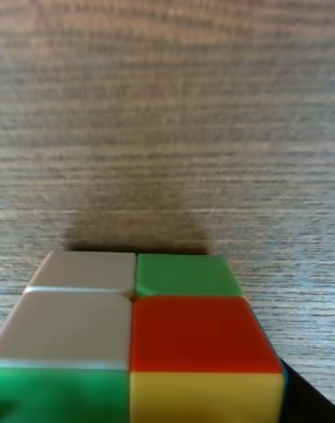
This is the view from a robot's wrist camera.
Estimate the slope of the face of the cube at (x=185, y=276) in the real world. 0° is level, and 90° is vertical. 87 degrees
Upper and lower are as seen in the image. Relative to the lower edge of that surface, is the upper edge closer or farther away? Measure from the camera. Farther away
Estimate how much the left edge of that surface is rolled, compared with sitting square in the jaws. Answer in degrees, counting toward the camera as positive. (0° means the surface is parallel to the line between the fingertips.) 1
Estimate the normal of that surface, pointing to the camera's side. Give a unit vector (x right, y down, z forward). [0.04, -0.97, -0.26]
